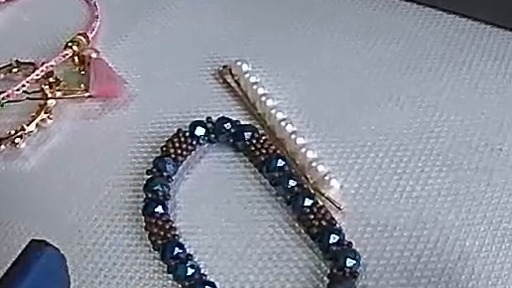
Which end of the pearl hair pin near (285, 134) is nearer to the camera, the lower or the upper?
lower
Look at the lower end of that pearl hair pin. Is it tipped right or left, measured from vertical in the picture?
right
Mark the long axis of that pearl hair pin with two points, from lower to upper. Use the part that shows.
(342, 207) and (228, 61)
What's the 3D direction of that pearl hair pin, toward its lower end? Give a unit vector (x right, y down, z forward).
(0.47, 0.66, -0.59)
